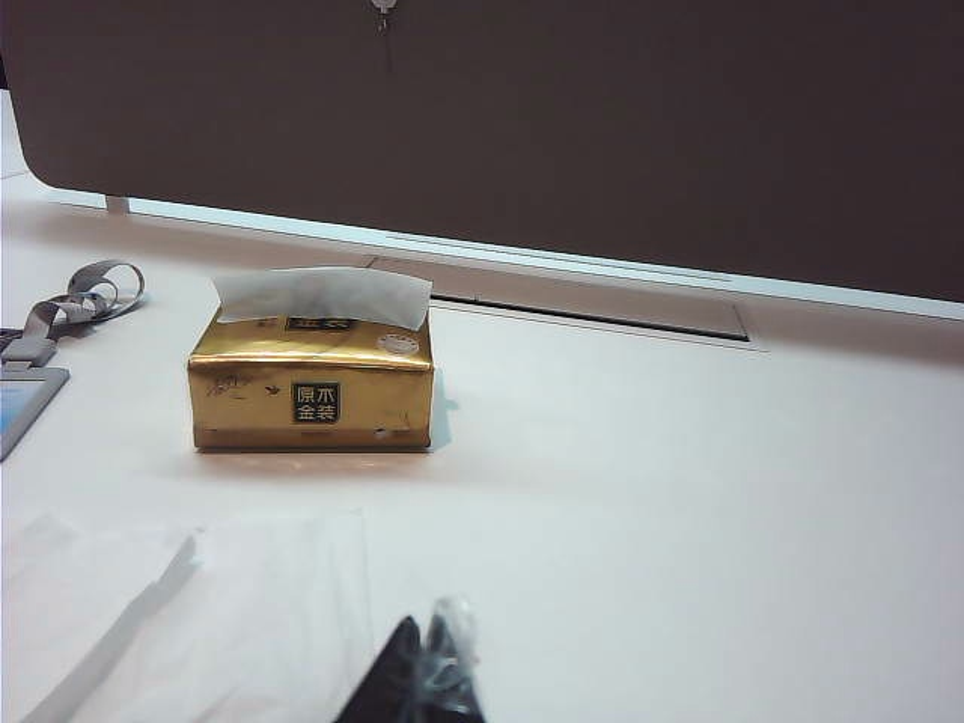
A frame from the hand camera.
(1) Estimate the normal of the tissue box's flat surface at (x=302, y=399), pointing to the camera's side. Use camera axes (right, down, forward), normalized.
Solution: x=0.10, y=0.40, z=-0.91
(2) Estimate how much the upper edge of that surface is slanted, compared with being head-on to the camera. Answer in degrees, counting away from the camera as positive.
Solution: -27
